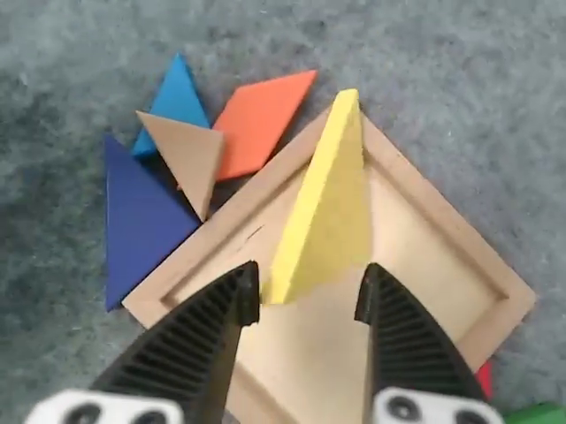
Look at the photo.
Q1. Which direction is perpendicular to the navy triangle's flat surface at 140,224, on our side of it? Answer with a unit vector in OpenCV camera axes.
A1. (0.15, -0.02, -0.99)

